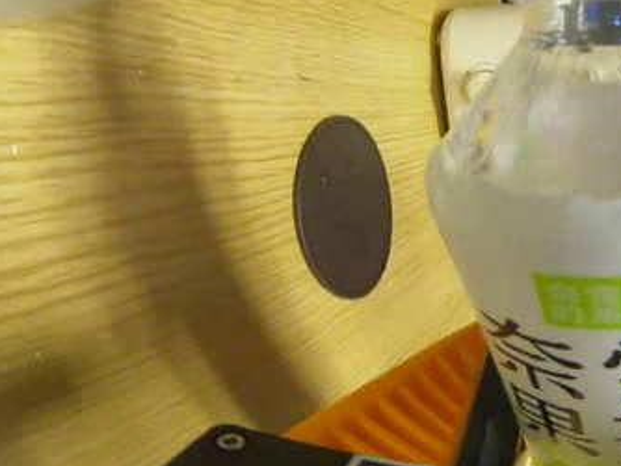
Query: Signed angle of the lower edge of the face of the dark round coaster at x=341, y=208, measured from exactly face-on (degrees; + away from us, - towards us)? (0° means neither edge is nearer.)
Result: -3
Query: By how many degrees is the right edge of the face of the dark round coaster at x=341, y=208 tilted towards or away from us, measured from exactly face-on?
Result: 61 degrees away
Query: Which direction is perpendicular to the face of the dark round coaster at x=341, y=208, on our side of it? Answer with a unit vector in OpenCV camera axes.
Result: x=0.85, y=-0.01, z=-0.53
